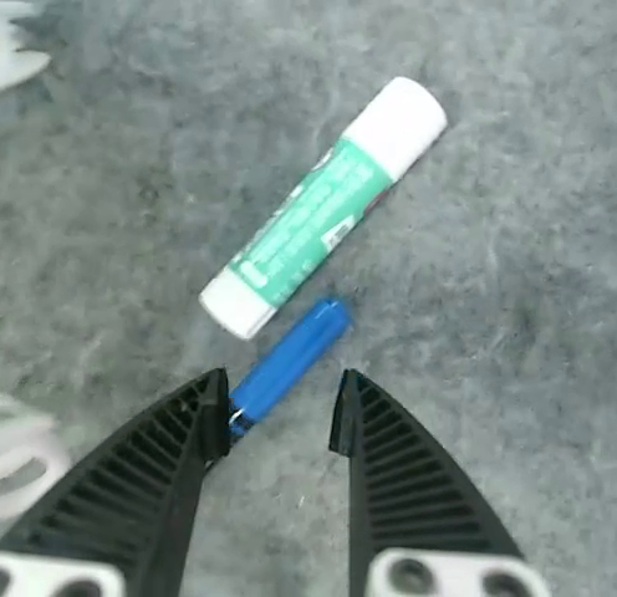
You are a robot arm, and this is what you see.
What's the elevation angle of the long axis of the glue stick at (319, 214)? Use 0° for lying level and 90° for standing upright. 2 degrees
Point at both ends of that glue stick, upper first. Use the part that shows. (428, 91) and (221, 325)
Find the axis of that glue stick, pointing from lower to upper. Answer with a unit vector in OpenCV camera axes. x=0.66, y=-0.75, z=0.00
